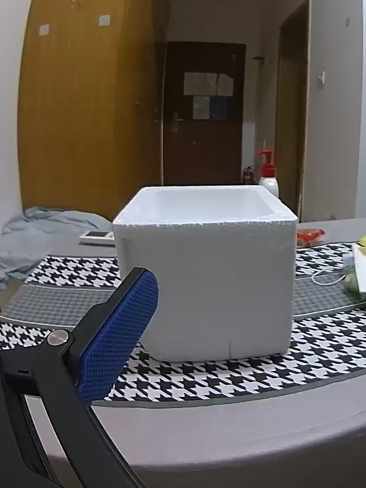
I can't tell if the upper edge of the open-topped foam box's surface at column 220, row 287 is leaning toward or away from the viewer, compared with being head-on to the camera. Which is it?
toward
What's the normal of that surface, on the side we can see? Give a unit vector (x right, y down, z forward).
[-0.04, 0.35, -0.93]
